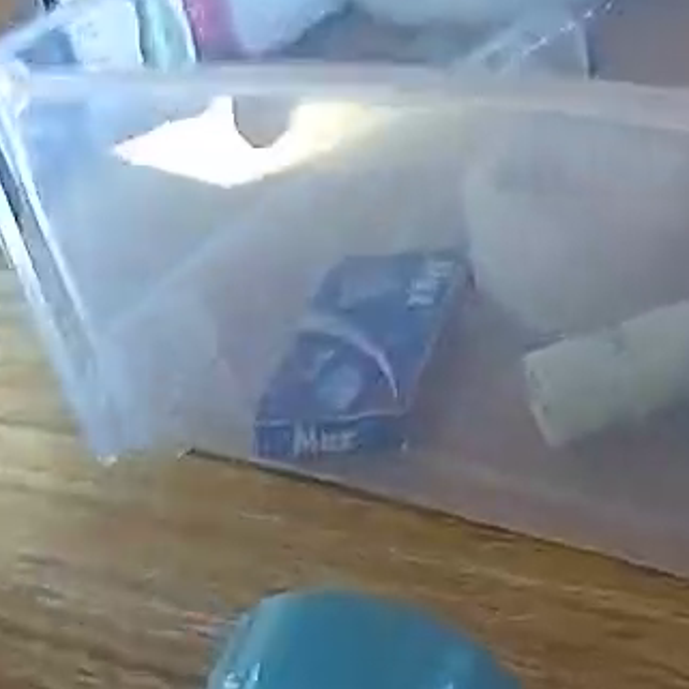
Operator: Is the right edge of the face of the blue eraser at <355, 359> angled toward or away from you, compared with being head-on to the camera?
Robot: Toward.
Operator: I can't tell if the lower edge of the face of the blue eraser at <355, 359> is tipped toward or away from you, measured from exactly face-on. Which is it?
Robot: Away.
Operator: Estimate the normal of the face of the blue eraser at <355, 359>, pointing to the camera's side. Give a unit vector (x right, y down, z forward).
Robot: x=-0.54, y=0.62, z=-0.57
